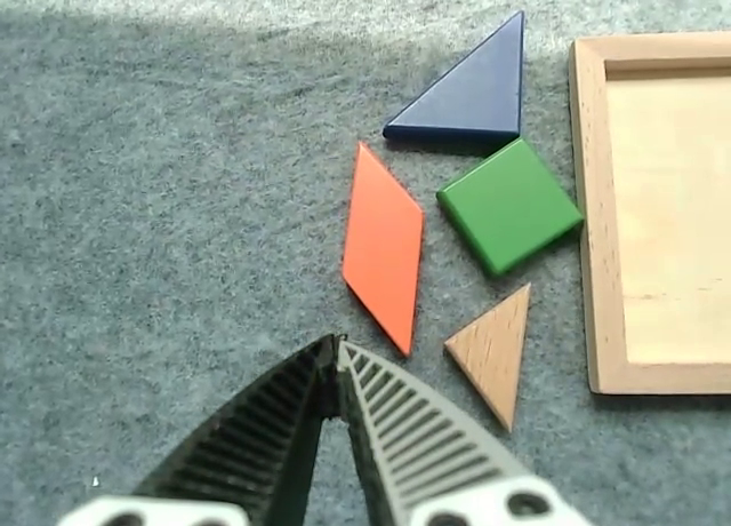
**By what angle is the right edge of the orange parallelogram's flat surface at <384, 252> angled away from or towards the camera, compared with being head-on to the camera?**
3° towards the camera

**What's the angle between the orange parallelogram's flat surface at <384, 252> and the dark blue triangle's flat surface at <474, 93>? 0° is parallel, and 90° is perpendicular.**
1°

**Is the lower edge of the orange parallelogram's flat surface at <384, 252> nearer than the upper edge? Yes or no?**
yes

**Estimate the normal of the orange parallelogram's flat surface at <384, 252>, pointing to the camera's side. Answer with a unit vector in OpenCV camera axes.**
x=-0.09, y=-0.17, z=-0.98

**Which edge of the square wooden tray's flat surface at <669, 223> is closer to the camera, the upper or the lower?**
the lower edge

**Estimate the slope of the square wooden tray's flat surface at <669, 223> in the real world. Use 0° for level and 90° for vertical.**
2°

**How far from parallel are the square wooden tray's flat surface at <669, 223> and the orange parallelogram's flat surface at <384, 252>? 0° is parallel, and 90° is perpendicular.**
3°

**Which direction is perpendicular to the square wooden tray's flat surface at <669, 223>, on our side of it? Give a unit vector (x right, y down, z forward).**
x=-0.04, y=-0.16, z=-0.99

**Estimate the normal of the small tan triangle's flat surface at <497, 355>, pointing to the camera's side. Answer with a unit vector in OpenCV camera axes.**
x=-0.07, y=-0.18, z=-0.98

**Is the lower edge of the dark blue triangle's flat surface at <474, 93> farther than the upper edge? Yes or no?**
no

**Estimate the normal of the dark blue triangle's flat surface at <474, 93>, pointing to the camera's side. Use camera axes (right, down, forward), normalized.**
x=-0.07, y=-0.18, z=-0.98

